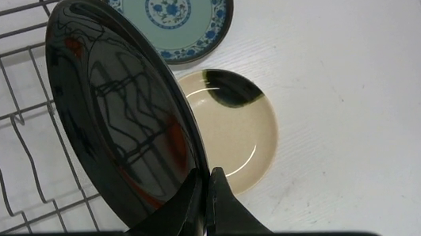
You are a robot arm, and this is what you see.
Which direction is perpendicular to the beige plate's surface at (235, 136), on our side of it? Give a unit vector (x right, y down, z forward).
x=0.14, y=-0.10, z=-0.98
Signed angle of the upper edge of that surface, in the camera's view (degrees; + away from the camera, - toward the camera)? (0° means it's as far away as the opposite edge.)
3
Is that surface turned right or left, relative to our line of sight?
Right
